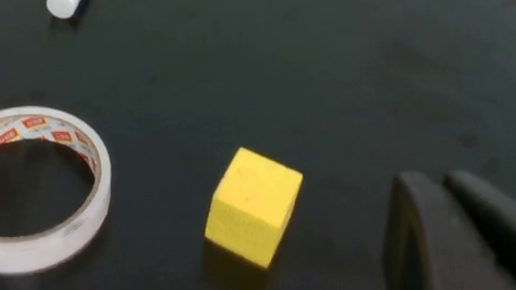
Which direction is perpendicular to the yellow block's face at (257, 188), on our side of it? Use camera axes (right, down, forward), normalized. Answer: x=0.18, y=-0.56, z=-0.81
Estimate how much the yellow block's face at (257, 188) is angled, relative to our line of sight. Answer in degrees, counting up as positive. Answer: 31
